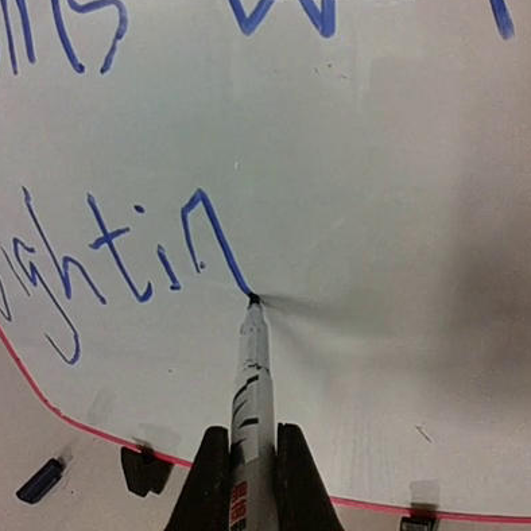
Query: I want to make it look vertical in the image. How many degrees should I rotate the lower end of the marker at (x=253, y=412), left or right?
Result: turn it right by 1 deg
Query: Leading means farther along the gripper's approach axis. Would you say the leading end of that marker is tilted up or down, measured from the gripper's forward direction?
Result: down
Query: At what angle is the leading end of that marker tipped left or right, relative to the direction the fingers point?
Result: 0 deg
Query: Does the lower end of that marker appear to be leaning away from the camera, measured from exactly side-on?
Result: nope
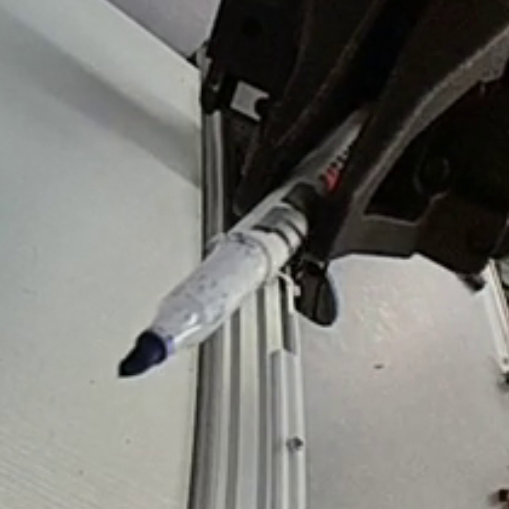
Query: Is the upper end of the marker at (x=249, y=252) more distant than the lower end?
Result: yep
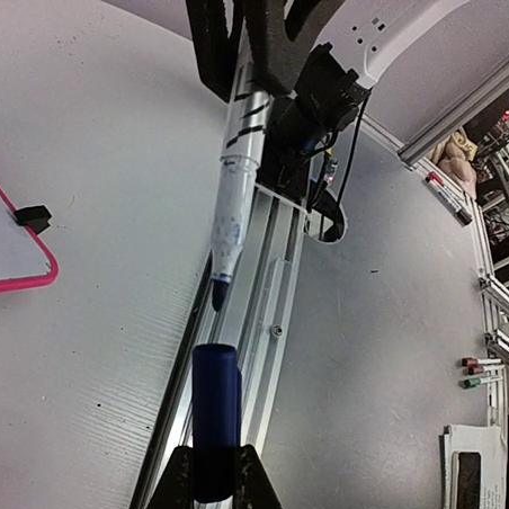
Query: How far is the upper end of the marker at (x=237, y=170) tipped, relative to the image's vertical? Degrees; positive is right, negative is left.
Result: 7
